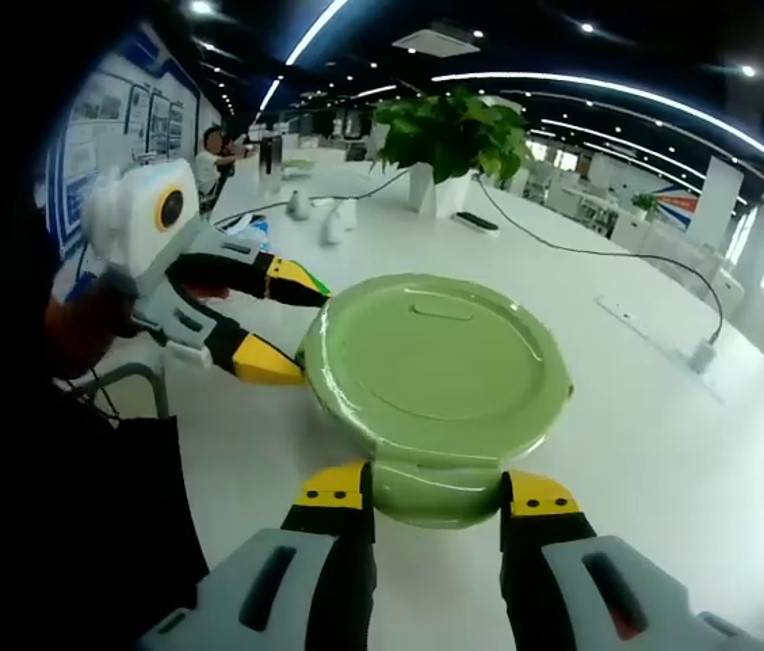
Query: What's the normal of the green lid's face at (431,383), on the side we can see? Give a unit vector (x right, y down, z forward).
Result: x=0.00, y=-0.77, z=-0.64
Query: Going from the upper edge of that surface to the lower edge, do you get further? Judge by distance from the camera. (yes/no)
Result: No
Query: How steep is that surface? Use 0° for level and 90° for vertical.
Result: 3 deg
